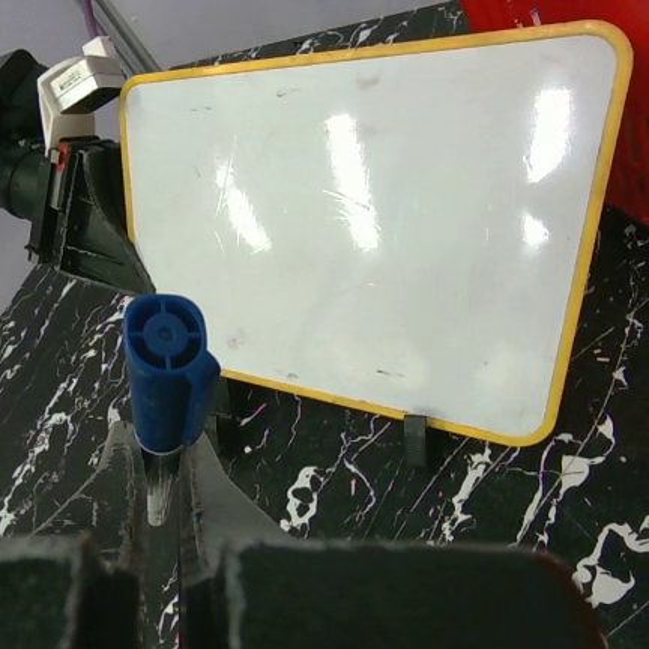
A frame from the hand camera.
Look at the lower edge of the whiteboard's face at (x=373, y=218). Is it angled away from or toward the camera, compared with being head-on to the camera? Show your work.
Normal (right, down, forward): x=-0.36, y=0.30, z=-0.88
Result: away
